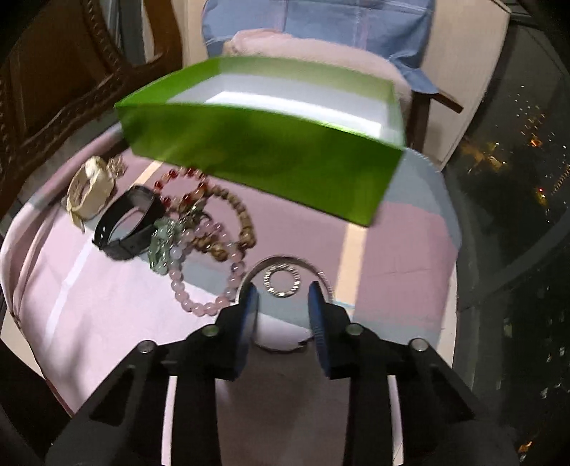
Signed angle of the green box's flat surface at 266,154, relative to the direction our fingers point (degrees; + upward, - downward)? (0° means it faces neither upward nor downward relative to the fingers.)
-40
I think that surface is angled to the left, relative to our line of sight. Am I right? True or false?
true
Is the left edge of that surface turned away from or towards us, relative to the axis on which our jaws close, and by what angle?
22 deg away
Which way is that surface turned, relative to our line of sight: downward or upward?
down
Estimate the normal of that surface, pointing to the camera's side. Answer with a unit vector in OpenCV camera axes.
(-0.37, 0.76, -0.54)
